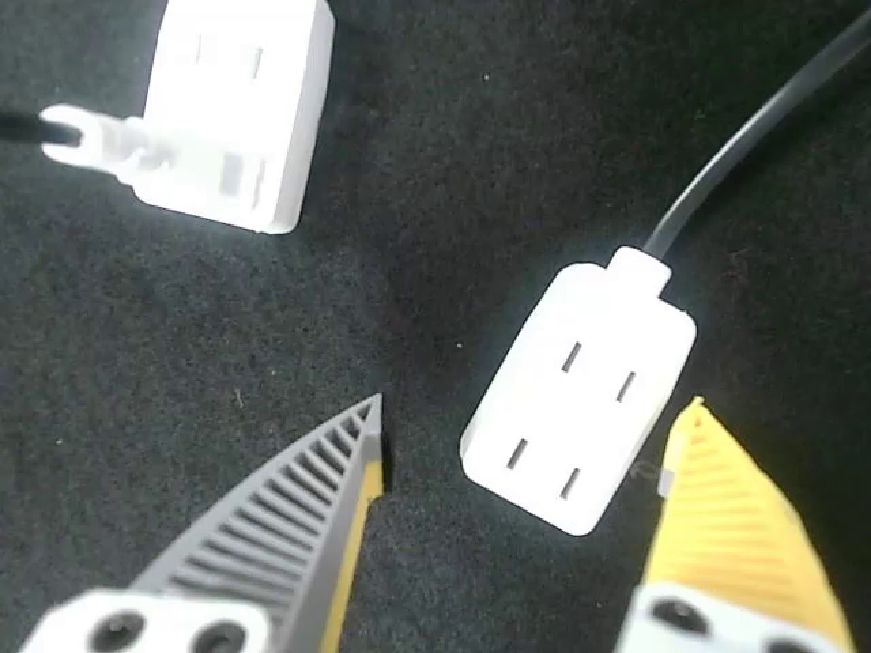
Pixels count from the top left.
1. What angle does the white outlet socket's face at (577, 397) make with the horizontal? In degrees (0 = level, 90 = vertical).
6 deg
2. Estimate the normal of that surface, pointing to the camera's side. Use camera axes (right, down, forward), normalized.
(-0.07, -0.01, -1.00)
